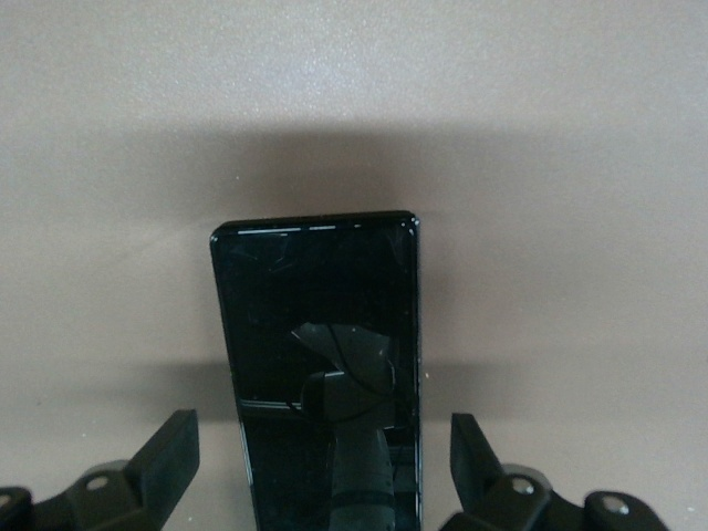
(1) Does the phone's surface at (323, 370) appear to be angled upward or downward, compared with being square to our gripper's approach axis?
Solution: Downward
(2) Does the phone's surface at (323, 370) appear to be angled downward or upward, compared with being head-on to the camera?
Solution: Downward
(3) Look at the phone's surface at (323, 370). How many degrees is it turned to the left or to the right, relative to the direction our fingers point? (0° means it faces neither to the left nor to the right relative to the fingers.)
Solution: 0 degrees
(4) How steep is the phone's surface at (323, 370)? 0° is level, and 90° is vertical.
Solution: 3 degrees
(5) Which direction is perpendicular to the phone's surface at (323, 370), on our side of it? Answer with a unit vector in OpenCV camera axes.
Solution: [0.00, 0.27, -0.96]
